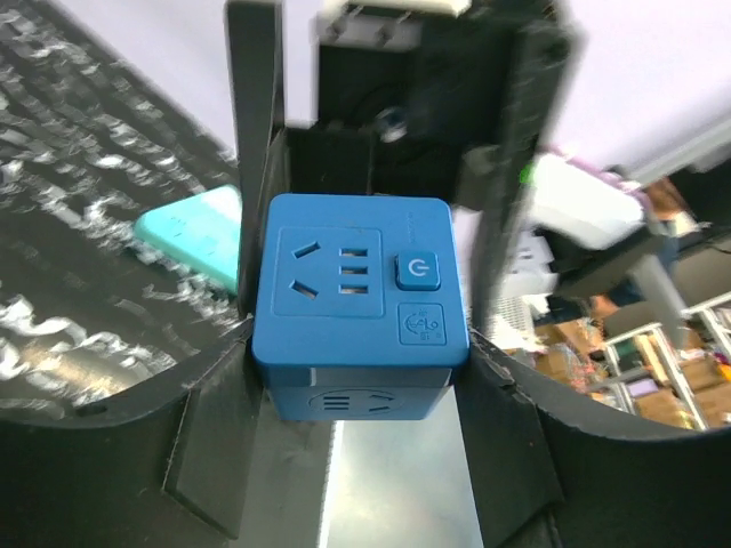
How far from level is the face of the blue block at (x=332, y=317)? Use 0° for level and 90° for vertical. 44 deg.
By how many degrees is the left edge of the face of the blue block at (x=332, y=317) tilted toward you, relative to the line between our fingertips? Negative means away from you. 3
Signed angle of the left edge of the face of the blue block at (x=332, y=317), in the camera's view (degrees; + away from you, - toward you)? 0
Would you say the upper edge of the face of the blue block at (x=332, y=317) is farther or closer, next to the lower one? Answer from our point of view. Farther.
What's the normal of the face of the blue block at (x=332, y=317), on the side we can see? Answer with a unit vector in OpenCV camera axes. [0.06, -0.51, -0.86]
